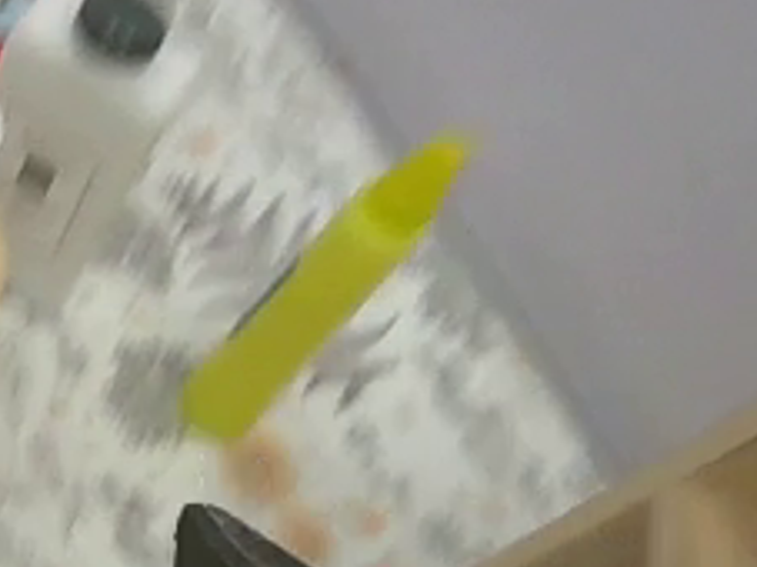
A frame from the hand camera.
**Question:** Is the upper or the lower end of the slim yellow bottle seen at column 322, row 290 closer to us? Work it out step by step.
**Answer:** Ends: lower column 196, row 432; upper column 457, row 138
Axis, upper to lower (right, down, forward): [-0.49, 0.55, 0.67]
Result: The upper end

